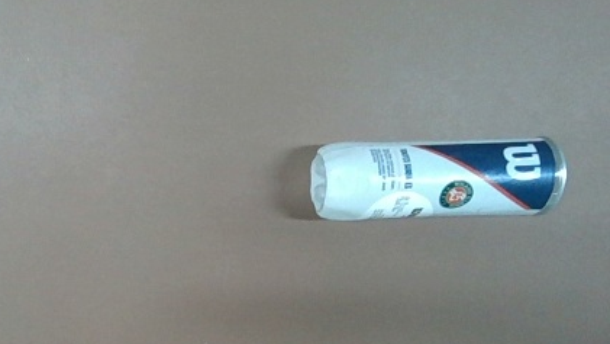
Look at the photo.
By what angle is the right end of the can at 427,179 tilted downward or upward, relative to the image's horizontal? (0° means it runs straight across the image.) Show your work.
Ends: right 566,177; left 310,180
Result: 1° upward
